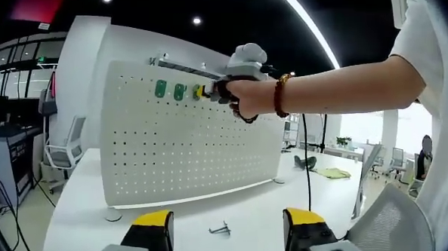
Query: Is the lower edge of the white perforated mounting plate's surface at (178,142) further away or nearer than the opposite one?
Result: Further away.
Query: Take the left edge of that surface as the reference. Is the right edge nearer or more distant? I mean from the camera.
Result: More distant.
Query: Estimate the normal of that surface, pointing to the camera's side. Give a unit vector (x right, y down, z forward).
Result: [0.61, 0.10, -0.79]
